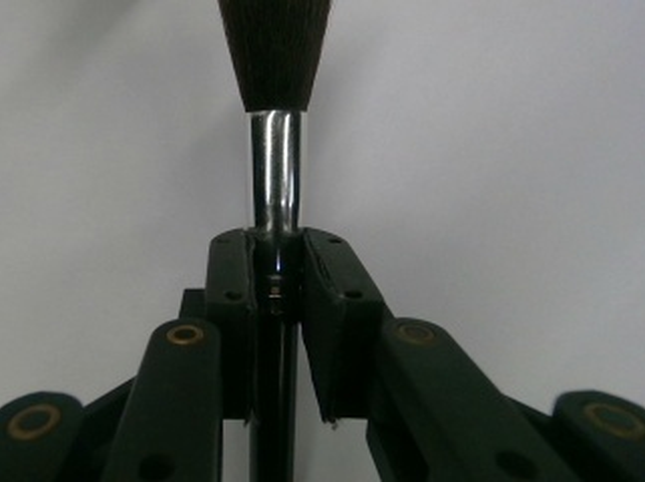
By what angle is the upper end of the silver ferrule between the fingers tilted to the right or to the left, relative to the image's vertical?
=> 3° right
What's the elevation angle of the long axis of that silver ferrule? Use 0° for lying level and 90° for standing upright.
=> 10°
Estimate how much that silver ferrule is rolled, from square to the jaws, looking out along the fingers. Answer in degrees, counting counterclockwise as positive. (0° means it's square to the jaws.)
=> -3
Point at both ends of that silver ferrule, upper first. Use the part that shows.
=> column 279, row 111 and column 272, row 238
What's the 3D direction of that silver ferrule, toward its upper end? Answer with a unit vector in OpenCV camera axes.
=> (0.07, -0.99, -0.10)
